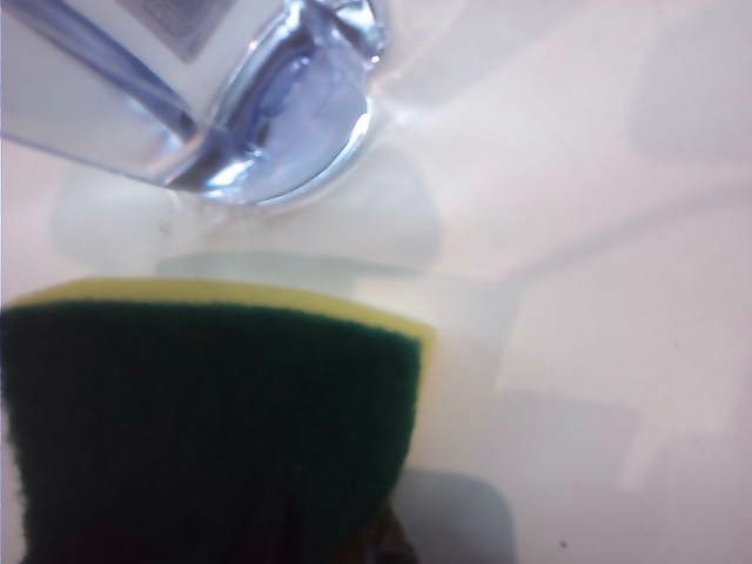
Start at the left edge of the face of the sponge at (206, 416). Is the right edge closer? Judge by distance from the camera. yes
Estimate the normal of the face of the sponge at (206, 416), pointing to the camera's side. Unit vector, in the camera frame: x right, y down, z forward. x=-0.22, y=-0.02, z=-0.98
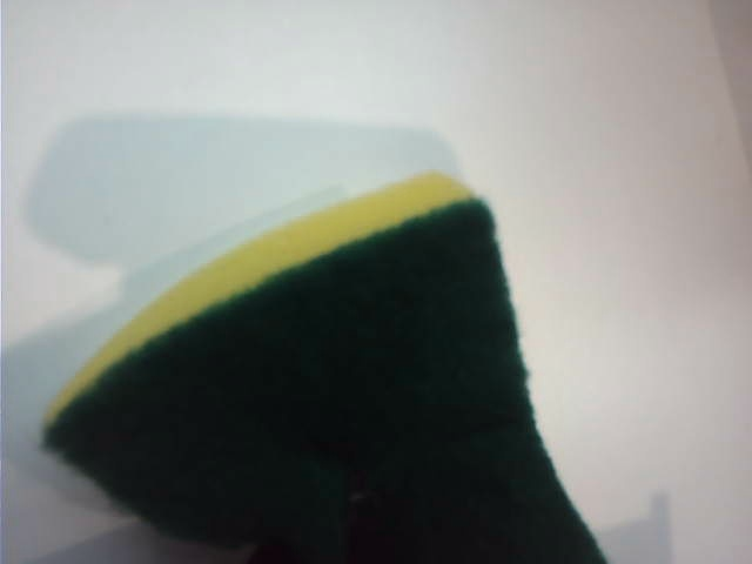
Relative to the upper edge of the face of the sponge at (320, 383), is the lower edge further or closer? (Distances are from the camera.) further
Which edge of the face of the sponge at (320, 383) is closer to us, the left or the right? the left edge
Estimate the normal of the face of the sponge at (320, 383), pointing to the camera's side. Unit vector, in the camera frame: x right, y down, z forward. x=0.29, y=0.07, z=-0.95
